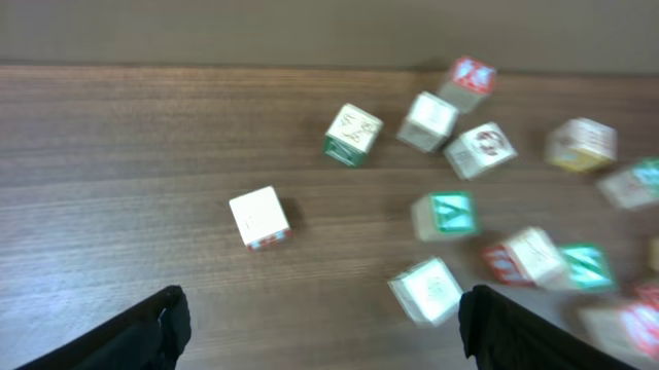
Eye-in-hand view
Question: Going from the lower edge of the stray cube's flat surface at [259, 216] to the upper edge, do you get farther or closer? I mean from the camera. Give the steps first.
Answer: Normal (right, down, forward): [0.11, -0.32, -0.94]
Result: Farther.

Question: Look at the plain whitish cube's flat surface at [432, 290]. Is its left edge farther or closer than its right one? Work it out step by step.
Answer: Normal (right, down, forward): [0.13, -0.34, -0.93]
Result: Closer.

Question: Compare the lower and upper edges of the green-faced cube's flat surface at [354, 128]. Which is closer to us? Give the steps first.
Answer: Normal (right, down, forward): [0.14, -0.33, -0.93]
Result: Lower.

